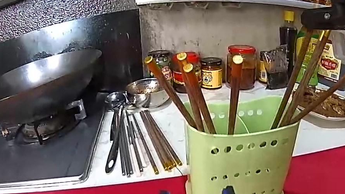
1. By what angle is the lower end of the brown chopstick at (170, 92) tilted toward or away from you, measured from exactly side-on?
45 deg away.
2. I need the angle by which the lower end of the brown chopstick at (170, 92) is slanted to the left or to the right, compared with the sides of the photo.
35 deg right.
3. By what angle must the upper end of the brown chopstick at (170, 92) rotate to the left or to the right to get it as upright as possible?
Turn it 24 deg right.
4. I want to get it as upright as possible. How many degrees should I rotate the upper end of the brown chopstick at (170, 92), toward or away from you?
Turn it 27 deg away from me.
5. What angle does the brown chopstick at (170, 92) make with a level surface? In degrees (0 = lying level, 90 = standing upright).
56 deg.
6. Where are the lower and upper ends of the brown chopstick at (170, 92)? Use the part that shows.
(195, 127) and (146, 57)
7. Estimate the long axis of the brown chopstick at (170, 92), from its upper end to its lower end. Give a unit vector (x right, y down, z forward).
(0.41, 0.58, 0.70)
